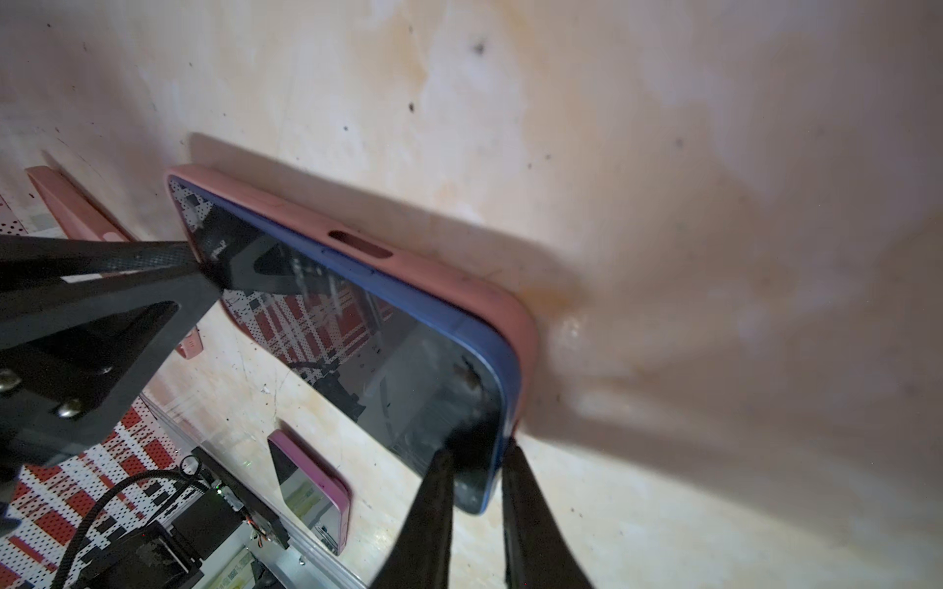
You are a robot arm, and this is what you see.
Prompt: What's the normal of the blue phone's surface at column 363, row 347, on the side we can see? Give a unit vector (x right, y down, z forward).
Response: (-0.53, 0.48, -0.70)

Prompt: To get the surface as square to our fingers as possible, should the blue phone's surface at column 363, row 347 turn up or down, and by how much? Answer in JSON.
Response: {"turn": "up", "degrees": 6}

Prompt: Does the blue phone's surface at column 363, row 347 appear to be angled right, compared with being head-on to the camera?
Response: No.

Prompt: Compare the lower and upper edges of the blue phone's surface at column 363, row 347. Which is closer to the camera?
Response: The upper edge.

